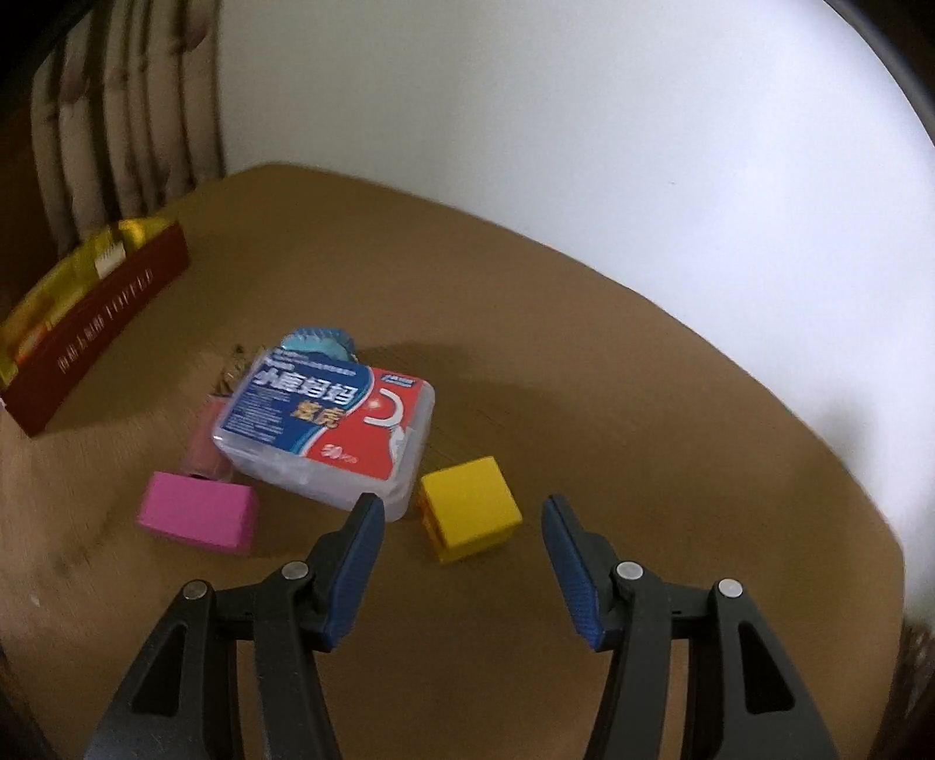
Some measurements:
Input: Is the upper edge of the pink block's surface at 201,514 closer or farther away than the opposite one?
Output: farther away
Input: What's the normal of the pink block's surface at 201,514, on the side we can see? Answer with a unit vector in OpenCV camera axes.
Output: (0.11, -0.62, -0.78)
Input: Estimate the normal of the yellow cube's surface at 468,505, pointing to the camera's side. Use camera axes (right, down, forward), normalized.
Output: (0.14, -0.65, -0.75)
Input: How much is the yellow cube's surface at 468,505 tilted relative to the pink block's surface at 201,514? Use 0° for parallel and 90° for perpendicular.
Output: 3°
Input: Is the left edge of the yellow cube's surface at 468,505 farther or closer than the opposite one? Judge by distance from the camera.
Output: closer
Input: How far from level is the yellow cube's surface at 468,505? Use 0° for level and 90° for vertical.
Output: 1°
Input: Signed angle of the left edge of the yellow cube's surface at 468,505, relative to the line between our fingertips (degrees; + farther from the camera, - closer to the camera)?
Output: -7
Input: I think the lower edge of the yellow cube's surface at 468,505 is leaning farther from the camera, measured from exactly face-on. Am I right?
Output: no
